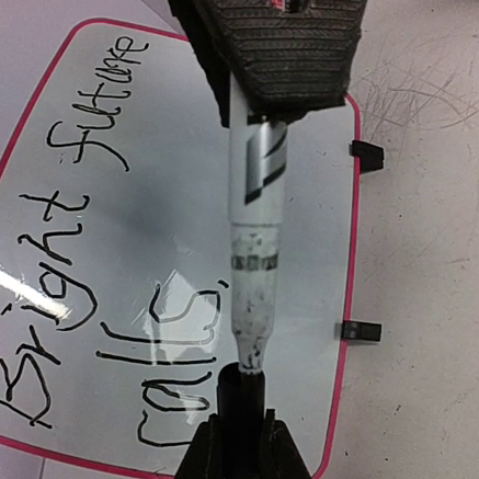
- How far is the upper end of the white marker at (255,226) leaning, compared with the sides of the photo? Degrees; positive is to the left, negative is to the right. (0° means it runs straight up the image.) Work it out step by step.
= Ends: upper (257,78); lower (252,374)
Result: -1
